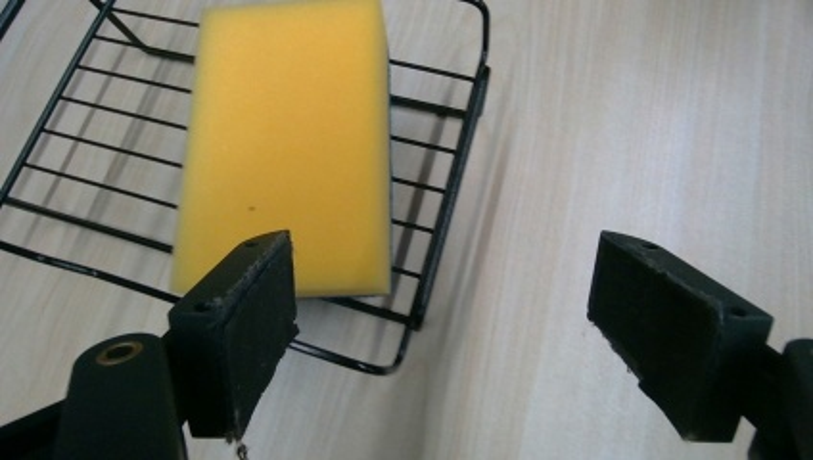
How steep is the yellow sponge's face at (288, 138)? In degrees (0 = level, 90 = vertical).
3 degrees.
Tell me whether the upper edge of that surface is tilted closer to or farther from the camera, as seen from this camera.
Farther.
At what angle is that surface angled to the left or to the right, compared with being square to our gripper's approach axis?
4 degrees left.
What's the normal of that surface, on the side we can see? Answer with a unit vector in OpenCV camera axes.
x=-0.05, y=-0.20, z=-0.98
